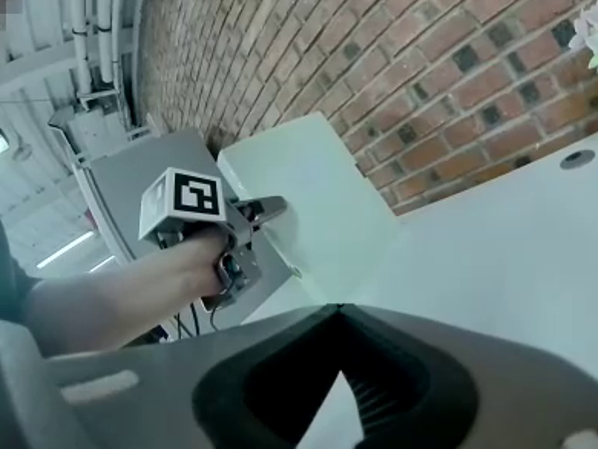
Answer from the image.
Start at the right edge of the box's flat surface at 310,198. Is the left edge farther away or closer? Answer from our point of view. closer
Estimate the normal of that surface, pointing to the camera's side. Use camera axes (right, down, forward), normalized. [0.39, -0.23, -0.89]
